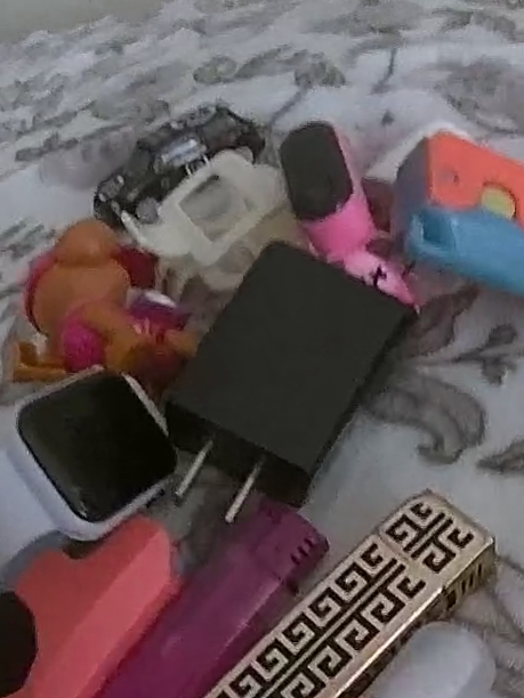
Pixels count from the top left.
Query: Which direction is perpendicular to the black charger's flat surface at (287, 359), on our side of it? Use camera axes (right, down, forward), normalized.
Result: [0.03, -0.46, -0.89]
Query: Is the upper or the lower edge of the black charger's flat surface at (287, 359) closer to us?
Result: The lower edge
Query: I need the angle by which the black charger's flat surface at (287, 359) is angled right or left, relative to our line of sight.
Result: Right by 4°
